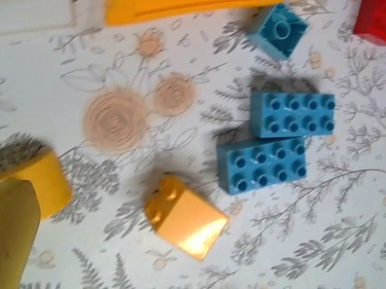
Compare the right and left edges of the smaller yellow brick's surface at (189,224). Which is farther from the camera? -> Right.
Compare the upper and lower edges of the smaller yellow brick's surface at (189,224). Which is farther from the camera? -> Lower.
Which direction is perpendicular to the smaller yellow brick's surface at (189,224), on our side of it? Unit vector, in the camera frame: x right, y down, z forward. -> (0.31, 0.22, -0.93)
